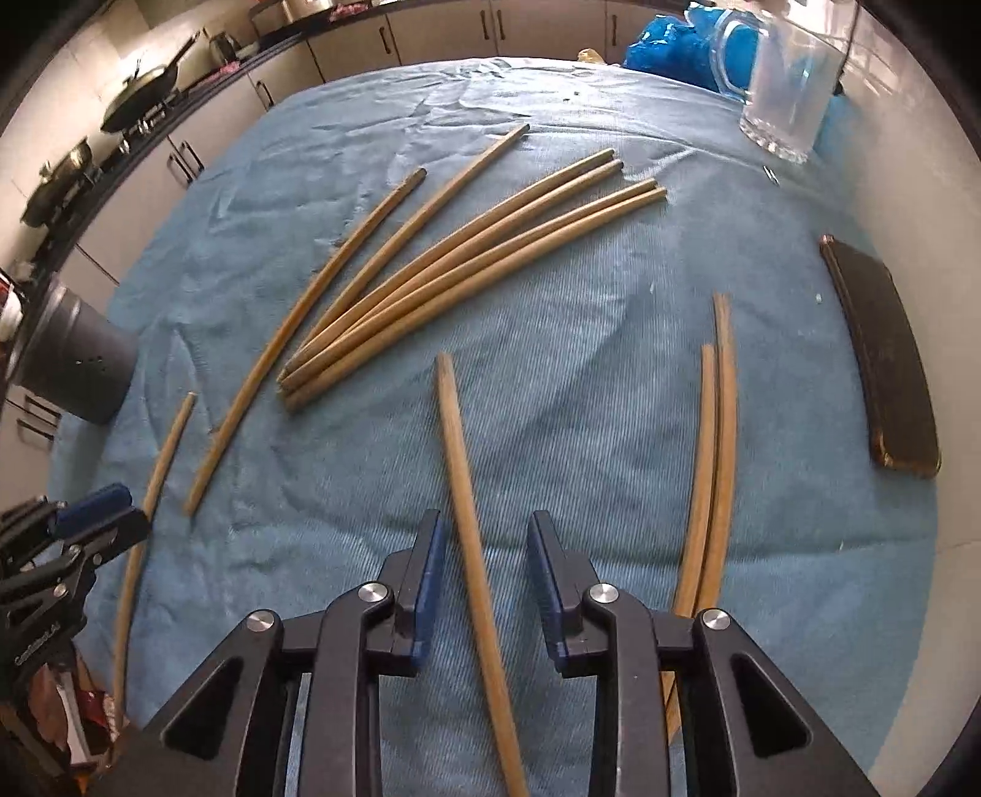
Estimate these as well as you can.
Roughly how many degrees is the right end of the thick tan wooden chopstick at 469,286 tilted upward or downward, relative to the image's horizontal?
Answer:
upward by 30°
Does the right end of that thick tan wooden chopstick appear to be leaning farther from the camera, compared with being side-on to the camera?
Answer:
yep
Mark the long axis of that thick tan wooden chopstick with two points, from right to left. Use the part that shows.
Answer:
665,190 and 287,409
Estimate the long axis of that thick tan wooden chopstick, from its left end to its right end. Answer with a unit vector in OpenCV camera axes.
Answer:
(0.82, -0.55, 0.15)
